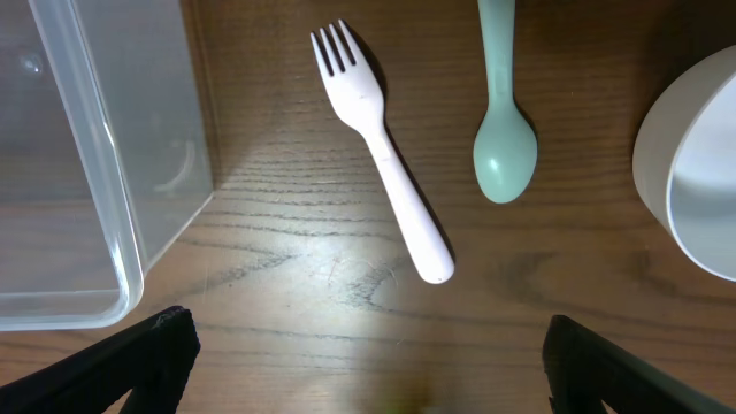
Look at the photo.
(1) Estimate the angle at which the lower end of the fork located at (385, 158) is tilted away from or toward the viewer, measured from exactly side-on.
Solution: 19 degrees away from the viewer
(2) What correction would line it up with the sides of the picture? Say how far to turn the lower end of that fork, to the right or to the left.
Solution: Turn it 25 degrees to the left
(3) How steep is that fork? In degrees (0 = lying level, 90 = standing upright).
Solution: 3 degrees
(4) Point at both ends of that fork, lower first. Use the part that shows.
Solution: (443, 281) and (322, 27)
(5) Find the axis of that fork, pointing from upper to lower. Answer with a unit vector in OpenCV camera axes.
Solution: [0.43, 0.82, 0.37]
